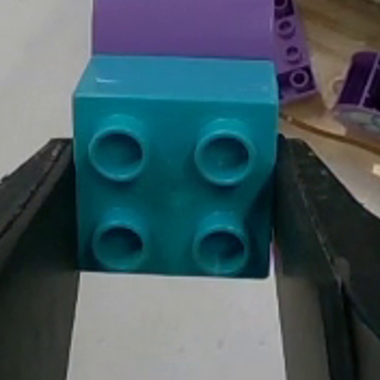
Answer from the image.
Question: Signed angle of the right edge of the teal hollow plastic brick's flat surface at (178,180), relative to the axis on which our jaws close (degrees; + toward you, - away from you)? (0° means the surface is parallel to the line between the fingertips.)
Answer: 1

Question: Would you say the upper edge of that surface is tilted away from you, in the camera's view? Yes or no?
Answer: No.

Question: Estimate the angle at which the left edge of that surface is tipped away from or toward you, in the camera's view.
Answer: Away by 3 degrees.

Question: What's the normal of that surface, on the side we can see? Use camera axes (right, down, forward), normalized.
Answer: x=-0.04, y=0.40, z=-0.92

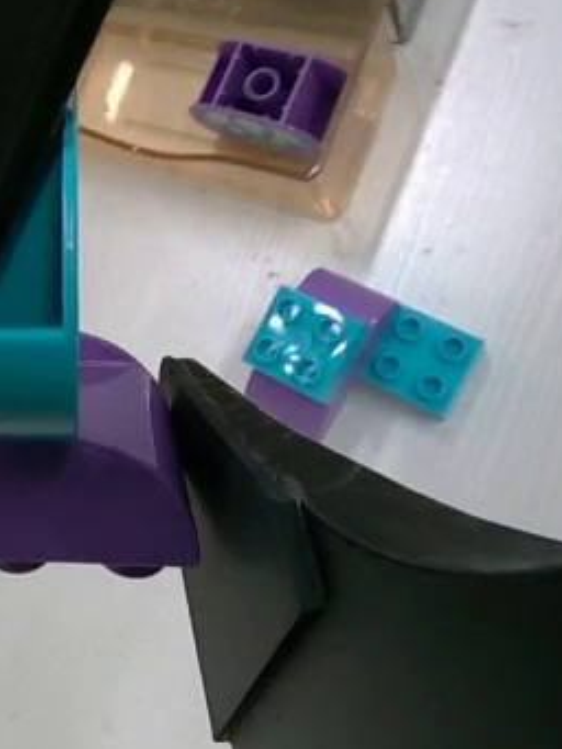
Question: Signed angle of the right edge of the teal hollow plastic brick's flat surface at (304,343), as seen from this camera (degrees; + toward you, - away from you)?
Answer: 8

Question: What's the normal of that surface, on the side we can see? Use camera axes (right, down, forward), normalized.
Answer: x=-0.16, y=-0.12, z=-0.98

